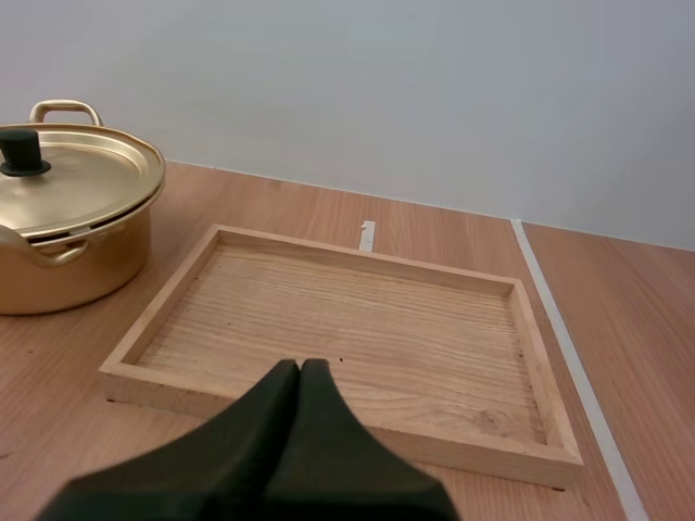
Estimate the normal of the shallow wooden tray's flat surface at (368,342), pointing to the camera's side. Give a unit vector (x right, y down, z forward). (0.13, -0.80, -0.59)
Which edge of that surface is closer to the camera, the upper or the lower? lower
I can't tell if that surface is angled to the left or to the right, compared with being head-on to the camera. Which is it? right
